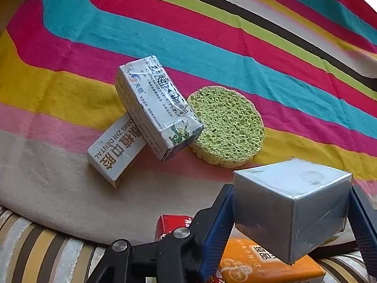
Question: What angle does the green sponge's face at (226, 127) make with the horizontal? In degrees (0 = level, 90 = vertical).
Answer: 0°

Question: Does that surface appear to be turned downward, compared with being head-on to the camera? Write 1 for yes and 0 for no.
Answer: 0

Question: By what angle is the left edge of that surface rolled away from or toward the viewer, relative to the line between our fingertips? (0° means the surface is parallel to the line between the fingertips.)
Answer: Toward the viewer by 36°

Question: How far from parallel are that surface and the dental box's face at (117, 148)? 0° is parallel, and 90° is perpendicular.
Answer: 2°

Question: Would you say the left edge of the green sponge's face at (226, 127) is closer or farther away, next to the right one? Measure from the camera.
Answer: Closer

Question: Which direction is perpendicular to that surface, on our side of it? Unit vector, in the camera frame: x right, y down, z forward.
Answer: (0.26, -0.47, -0.84)

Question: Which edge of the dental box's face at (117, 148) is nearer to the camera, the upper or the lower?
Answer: The lower edge

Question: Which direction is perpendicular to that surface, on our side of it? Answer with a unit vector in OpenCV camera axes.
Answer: (0.27, -0.44, -0.85)

